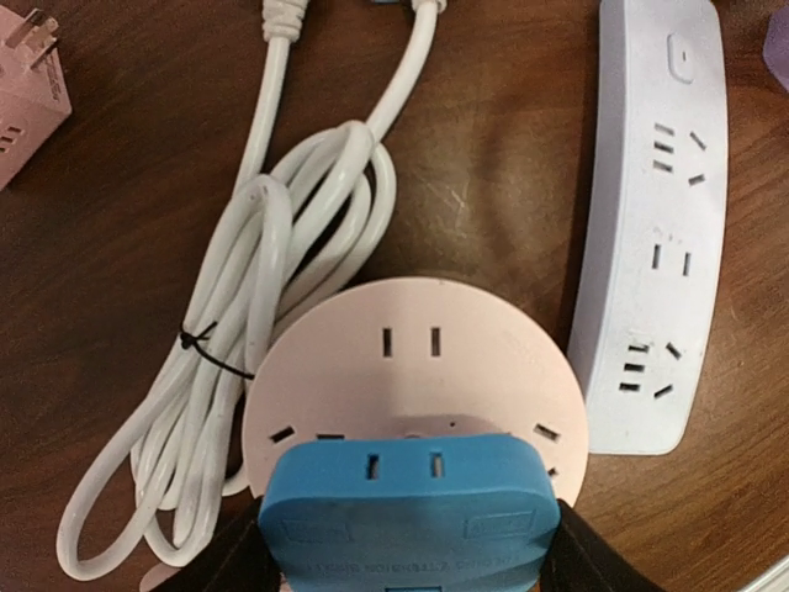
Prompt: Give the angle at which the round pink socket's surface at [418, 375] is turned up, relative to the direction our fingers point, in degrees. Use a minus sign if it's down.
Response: 23

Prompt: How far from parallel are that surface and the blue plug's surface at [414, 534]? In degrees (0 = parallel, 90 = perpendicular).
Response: 18°

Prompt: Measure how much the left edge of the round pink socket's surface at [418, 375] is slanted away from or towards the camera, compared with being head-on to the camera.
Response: 1° away

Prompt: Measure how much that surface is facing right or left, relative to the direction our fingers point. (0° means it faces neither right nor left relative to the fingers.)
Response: 2° left

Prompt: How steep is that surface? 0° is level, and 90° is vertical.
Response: 6°

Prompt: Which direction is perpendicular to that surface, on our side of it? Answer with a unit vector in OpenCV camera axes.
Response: [-0.07, -0.01, -1.00]

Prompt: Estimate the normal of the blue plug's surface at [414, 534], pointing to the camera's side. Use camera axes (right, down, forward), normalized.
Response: [0.00, 0.30, -0.95]

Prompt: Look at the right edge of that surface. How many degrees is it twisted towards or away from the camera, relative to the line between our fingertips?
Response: 2° away

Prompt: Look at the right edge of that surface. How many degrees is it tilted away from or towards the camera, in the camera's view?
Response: 3° away

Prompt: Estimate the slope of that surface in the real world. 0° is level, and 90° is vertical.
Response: 12°

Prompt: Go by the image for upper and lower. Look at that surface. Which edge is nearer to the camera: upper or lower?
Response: Upper

